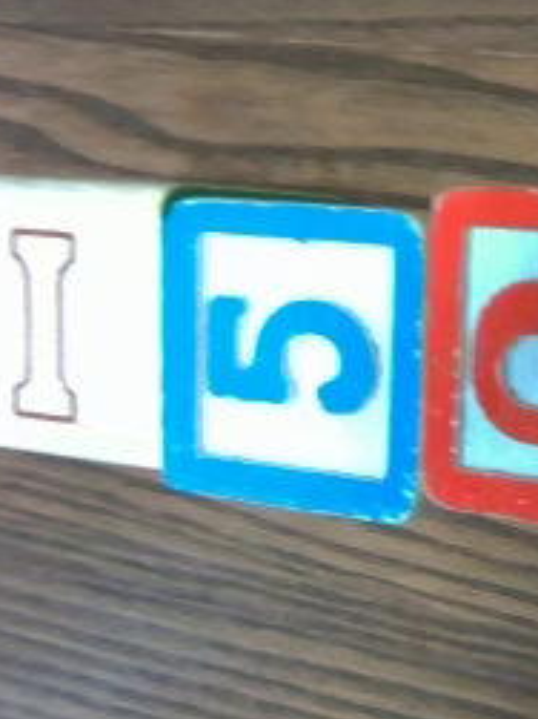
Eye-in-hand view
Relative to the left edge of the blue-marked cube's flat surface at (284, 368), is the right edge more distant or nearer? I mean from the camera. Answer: nearer
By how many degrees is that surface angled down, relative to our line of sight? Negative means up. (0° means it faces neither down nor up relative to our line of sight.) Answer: 7
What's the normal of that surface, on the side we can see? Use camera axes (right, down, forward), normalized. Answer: x=-0.68, y=0.08, z=-0.73
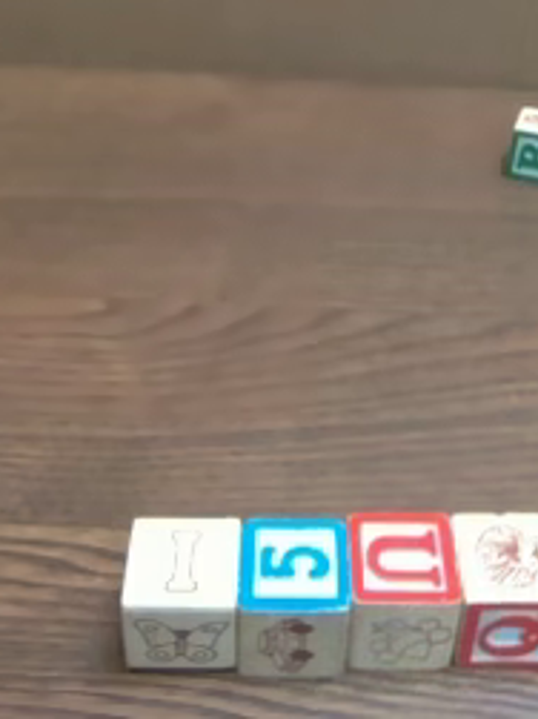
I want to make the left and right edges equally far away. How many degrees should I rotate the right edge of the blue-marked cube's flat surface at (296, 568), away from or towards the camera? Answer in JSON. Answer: {"turn": "towards", "degrees": 2}
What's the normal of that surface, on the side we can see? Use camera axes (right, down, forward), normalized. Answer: x=0.01, y=-0.76, z=-0.65
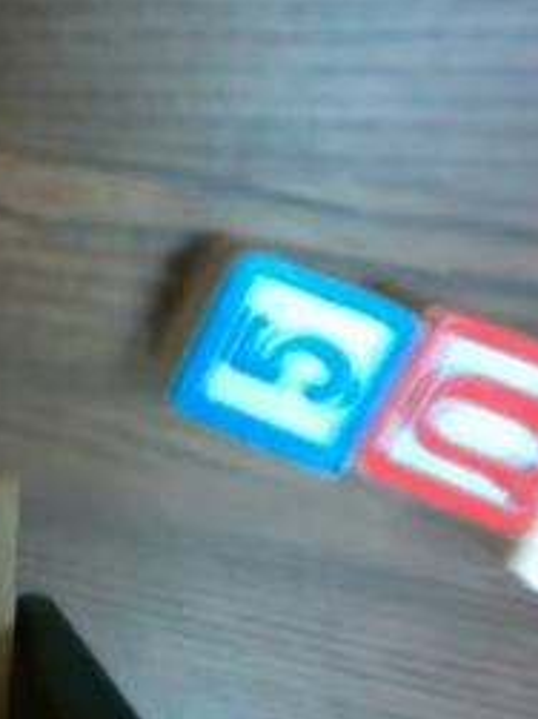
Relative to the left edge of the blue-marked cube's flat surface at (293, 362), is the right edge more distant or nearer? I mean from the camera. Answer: more distant
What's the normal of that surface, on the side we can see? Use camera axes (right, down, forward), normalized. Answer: x=0.17, y=0.22, z=-0.96
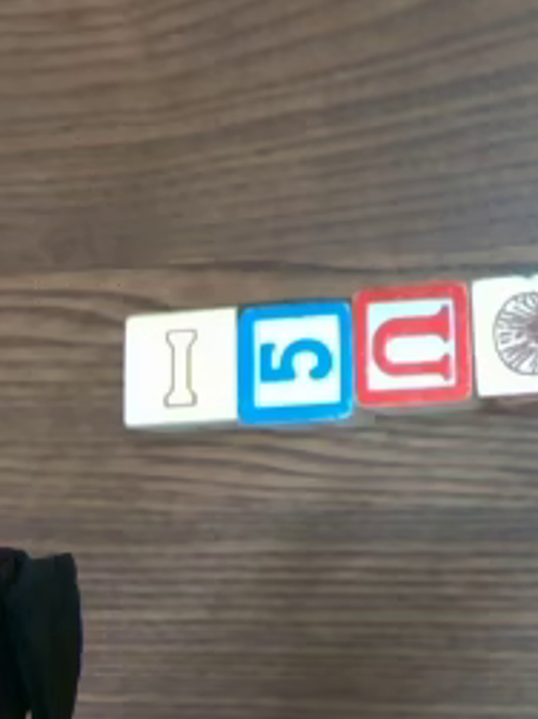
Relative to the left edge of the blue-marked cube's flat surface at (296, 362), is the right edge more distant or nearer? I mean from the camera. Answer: nearer
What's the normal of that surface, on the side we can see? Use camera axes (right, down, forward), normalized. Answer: x=-0.32, y=-0.14, z=-0.94
